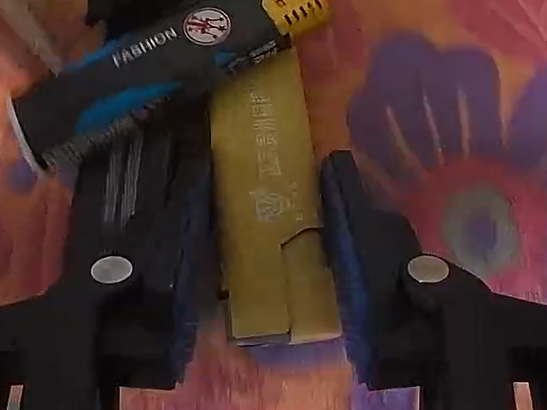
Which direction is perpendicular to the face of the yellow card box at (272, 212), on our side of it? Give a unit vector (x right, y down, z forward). x=0.00, y=-0.33, z=-0.94
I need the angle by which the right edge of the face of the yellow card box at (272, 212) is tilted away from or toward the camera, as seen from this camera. 0 degrees
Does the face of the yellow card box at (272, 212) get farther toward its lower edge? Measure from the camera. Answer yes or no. no
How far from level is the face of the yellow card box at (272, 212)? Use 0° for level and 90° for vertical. 2 degrees
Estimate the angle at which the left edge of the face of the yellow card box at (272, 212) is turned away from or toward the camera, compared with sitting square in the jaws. 2 degrees away
